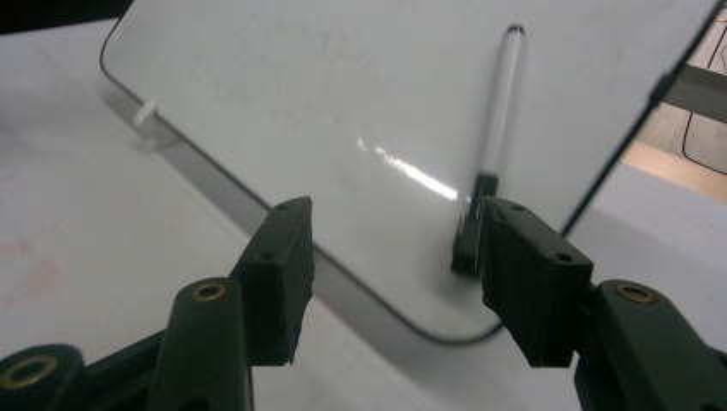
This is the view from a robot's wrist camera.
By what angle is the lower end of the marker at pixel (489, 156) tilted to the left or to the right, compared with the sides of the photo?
14 degrees to the left

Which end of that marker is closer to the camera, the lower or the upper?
The lower end

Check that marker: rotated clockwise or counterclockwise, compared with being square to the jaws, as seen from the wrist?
Clockwise

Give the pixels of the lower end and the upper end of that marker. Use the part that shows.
(459, 272) and (521, 24)

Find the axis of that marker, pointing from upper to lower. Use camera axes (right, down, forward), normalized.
x=-0.29, y=0.94, z=-0.17

